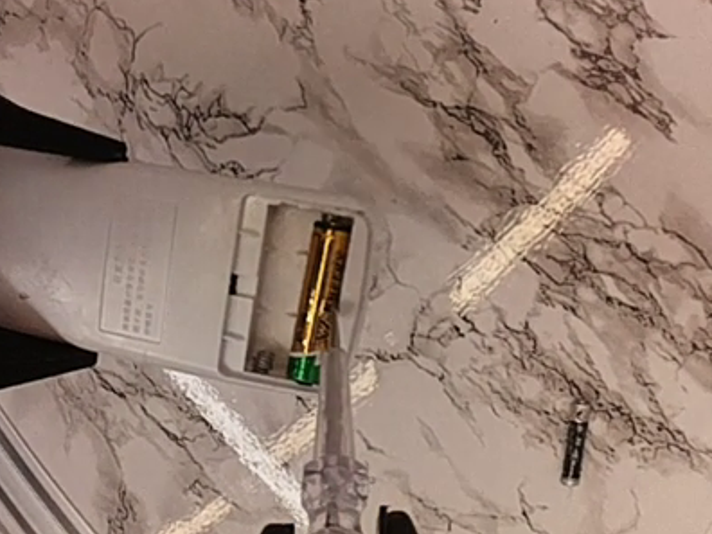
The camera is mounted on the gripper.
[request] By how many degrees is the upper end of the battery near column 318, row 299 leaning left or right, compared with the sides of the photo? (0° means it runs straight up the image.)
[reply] Right by 12 deg.
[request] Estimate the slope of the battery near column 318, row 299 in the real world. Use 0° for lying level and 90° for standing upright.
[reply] 7 deg.
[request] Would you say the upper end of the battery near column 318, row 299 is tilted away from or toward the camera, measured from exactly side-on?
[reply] Toward.
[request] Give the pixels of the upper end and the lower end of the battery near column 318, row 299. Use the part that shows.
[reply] column 336, row 215 and column 300, row 383
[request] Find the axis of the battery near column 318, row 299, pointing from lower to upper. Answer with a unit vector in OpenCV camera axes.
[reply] [0.22, -0.97, -0.12]
